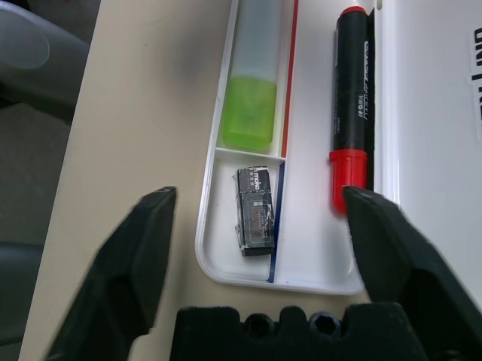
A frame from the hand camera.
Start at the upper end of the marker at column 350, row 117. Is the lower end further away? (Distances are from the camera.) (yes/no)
no
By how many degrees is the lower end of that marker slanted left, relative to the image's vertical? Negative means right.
2
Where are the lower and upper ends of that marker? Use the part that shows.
column 347, row 214 and column 353, row 6
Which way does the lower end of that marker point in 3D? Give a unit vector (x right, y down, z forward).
x=-0.11, y=0.97, z=-0.21
